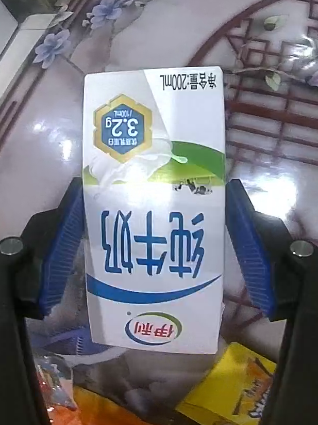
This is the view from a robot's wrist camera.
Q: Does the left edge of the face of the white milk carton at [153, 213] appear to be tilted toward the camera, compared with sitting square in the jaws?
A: no
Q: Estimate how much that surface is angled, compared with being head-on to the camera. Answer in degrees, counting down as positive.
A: 10
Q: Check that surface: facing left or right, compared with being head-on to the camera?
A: left
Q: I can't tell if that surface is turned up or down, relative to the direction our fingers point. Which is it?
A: up
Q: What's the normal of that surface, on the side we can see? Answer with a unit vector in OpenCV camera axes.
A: (-0.19, 0.17, -0.97)
